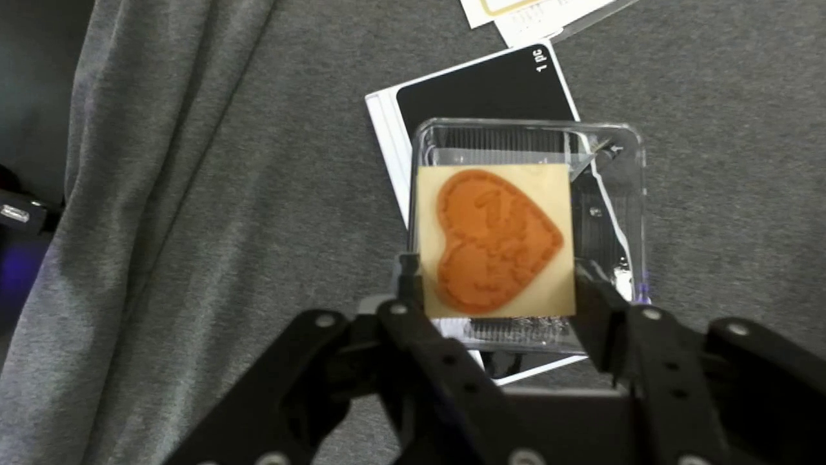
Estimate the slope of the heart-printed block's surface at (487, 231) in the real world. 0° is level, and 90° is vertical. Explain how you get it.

Normal (right, down, forward): x=0.04, y=-0.08, z=-1.00
Up: x=-0.04, y=-0.12, z=-0.99
Result: 5°

